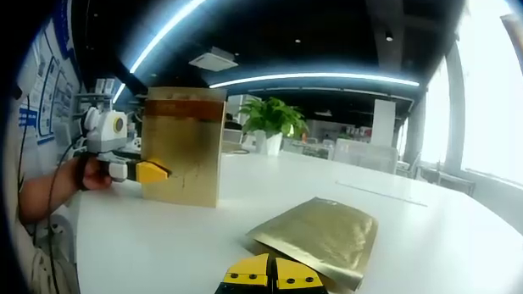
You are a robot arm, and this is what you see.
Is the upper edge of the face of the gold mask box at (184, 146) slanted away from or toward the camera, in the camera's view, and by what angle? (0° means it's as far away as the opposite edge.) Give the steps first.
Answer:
Normal (right, down, forward): (0.10, 0.11, -0.99)
Result: Toward by 7°
